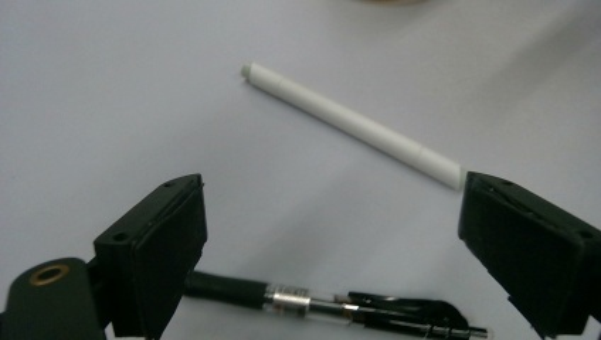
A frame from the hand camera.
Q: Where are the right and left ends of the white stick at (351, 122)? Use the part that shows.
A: (466, 181) and (242, 67)
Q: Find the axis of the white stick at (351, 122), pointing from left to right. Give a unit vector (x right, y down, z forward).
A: [0.84, 0.49, -0.24]
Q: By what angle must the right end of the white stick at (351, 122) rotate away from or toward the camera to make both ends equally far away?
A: Turn it 12° away from the camera.
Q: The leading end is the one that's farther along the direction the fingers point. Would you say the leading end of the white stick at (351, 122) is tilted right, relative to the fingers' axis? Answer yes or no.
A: No.
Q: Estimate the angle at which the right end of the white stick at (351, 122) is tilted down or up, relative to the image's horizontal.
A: 27° down.
